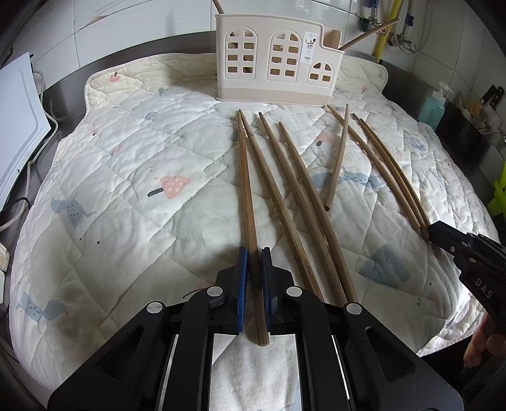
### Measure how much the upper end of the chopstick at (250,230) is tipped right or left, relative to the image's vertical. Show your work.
Ends: upper (239,113); lower (263,346)
Result: 6° left.

